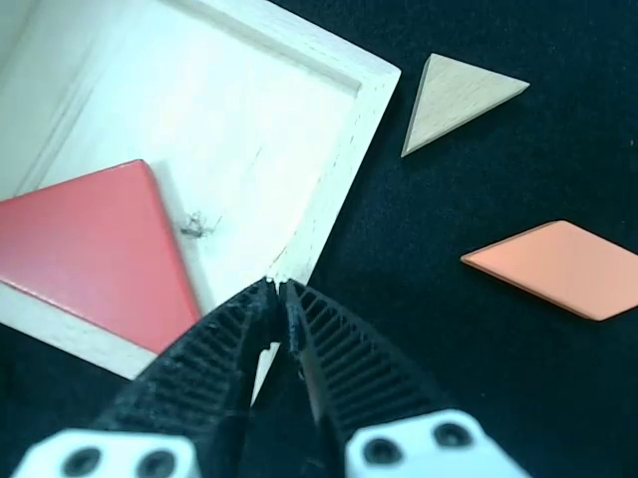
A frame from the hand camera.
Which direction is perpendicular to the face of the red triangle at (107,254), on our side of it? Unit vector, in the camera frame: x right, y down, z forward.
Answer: (0.09, -0.03, -0.99)
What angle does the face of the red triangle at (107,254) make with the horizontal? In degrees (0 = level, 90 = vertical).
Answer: 1 degree
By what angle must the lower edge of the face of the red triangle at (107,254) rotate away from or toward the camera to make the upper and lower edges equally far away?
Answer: 0 degrees
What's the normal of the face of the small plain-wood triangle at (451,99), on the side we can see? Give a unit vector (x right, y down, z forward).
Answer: (0.02, -0.03, -1.00)
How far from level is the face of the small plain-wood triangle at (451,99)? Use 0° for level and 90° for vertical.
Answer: 4 degrees
